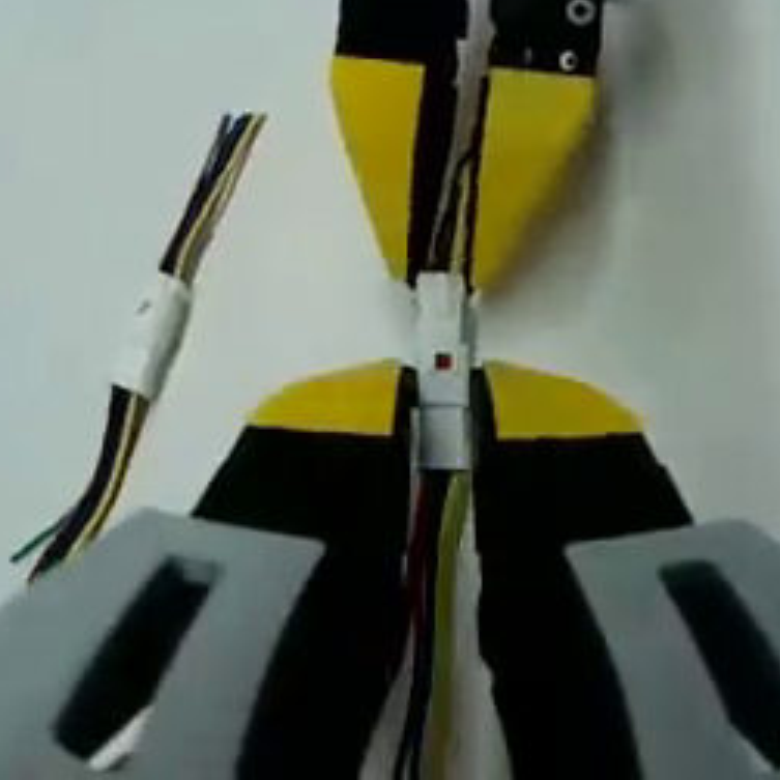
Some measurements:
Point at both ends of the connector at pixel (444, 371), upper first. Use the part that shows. (442, 274) and (446, 468)
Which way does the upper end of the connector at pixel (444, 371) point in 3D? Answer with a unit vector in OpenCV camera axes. [0.02, -0.96, 0.28]
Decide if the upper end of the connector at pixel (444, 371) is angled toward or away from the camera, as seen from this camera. away
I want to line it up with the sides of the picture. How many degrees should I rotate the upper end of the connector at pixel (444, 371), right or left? turn it right by 1 deg
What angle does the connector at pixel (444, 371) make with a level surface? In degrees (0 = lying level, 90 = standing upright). 1 deg
